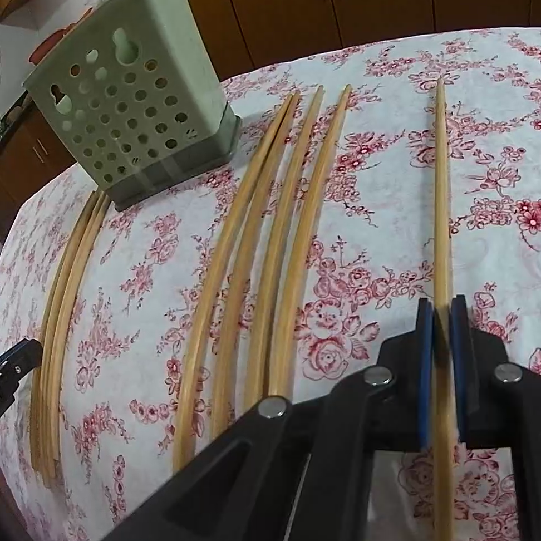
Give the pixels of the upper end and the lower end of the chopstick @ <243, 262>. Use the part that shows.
<300, 92> and <219, 439>

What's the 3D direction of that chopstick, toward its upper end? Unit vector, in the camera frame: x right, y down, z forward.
[0.18, -0.87, 0.46]

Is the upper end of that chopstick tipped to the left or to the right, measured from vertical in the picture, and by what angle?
Right by 13 deg.

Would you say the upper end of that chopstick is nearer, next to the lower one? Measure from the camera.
No.

